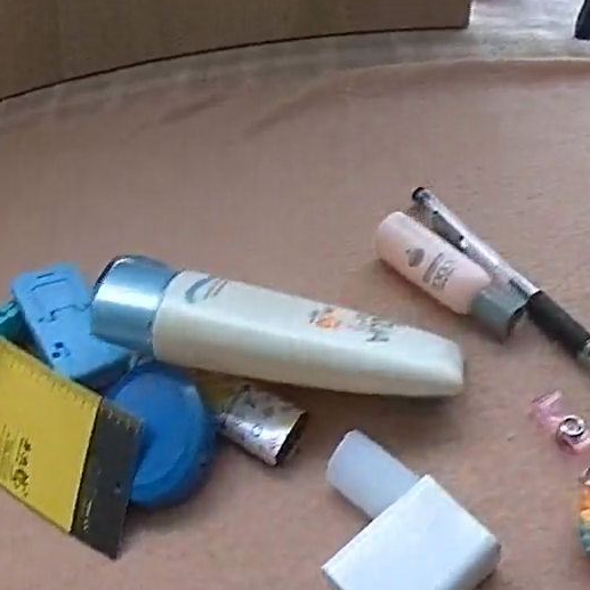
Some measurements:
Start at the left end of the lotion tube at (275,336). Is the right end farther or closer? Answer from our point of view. closer
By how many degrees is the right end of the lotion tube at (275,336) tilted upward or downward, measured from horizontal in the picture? 12 deg down
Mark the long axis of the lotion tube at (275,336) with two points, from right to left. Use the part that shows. (463,376) and (92,294)
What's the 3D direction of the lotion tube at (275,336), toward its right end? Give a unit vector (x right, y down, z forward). [0.96, 0.21, -0.18]
